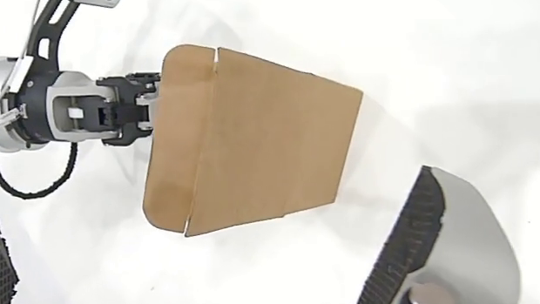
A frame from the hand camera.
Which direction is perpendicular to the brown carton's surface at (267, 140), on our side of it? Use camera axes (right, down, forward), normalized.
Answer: (0.83, 0.25, -0.50)
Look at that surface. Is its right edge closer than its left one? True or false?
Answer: false
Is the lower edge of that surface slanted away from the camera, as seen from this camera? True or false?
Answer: true
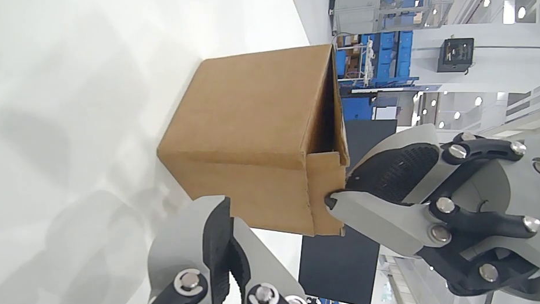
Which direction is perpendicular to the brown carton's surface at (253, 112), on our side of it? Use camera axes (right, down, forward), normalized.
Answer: (-0.10, -0.65, -0.75)
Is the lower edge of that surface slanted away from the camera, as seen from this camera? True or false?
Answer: false
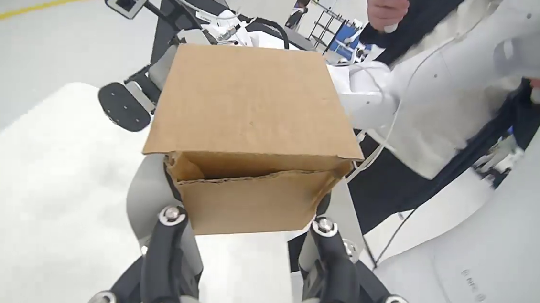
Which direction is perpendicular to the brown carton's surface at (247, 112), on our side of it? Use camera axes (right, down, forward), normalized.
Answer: (0.14, -0.62, -0.77)
